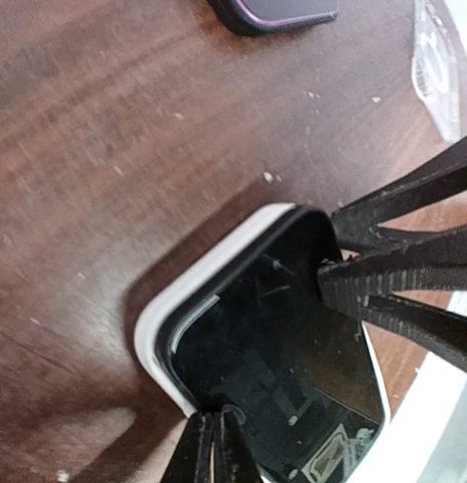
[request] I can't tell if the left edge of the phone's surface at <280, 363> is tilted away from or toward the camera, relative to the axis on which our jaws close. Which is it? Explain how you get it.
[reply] Normal (right, down, forward): [0.56, 0.04, -0.83]
Line between the fingertips: [1.00, 0.00, 0.06]
Result: toward the camera
